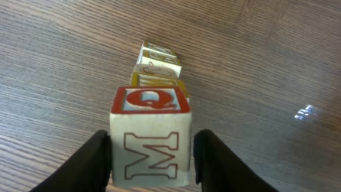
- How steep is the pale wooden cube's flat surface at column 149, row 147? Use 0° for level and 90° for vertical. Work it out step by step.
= Normal (right, down, forward): [0.13, 0.26, -0.96]
Up: [0.10, 0.36, -0.93]
Result: 6 degrees
